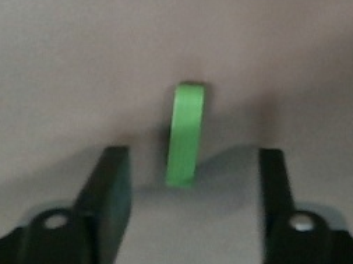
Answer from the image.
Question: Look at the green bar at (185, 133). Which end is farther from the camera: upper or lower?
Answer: lower

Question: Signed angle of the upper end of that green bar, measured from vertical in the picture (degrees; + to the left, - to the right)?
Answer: -7

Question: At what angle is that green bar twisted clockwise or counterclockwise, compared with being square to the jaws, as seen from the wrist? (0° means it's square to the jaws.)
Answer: 8 degrees CW

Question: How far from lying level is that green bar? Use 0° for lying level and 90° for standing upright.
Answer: 9 degrees

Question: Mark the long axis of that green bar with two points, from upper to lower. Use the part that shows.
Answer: (191, 83) and (178, 186)

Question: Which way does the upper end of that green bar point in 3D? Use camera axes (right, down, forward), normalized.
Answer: (0.10, -0.92, -0.37)

